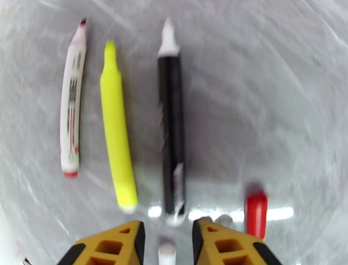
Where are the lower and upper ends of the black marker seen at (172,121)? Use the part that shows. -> (176,225) and (167,18)
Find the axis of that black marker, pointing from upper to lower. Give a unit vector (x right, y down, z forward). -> x=0.04, y=1.00, z=0.09
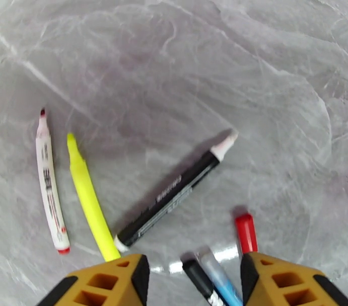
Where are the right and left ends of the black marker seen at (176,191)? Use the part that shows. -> (237,133) and (116,247)
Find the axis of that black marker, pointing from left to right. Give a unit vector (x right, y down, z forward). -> x=0.73, y=-0.68, z=0.07
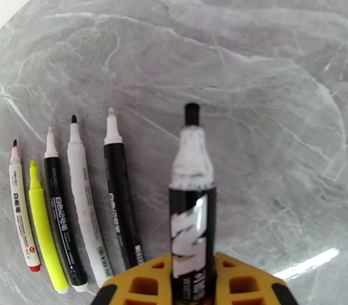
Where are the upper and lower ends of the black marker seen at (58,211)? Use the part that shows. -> (50,127) and (83,291)
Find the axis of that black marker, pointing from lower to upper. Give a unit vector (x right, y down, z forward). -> x=-0.18, y=-0.97, z=0.14
